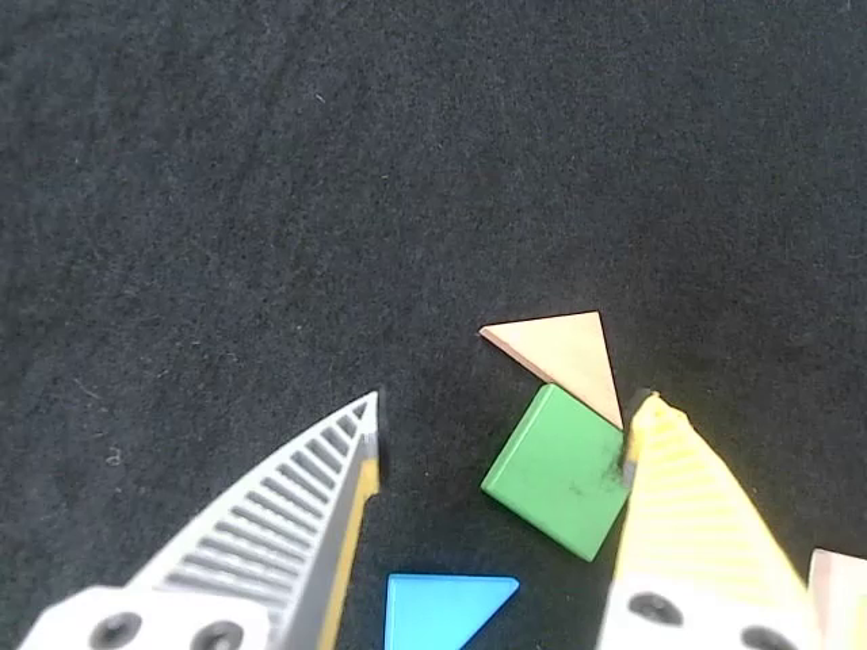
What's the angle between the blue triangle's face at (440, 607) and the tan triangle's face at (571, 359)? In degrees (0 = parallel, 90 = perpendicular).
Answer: 2 degrees
